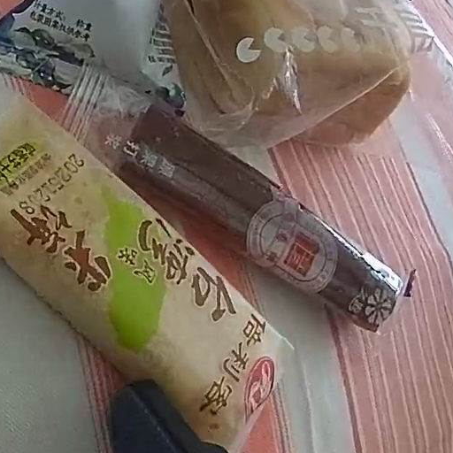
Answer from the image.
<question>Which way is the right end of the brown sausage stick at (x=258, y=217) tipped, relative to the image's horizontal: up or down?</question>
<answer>down</answer>
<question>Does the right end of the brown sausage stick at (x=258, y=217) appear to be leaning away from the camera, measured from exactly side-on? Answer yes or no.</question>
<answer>yes</answer>
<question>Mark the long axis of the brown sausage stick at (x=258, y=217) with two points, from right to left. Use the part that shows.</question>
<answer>(x=389, y=324) and (x=115, y=121)</answer>
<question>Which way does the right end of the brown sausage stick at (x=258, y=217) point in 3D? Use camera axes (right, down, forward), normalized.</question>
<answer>x=0.81, y=0.53, z=0.26</answer>
